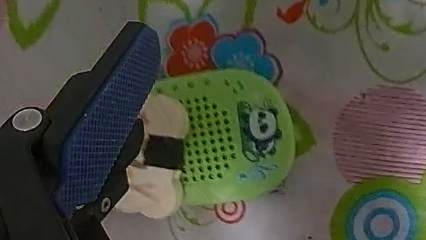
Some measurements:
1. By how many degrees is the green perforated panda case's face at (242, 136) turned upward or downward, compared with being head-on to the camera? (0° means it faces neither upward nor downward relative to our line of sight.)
up by 1 degree
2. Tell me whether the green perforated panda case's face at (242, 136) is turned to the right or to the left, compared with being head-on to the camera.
left
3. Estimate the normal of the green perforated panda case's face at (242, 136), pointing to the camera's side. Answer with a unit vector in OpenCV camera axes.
x=-0.27, y=-0.05, z=-0.96
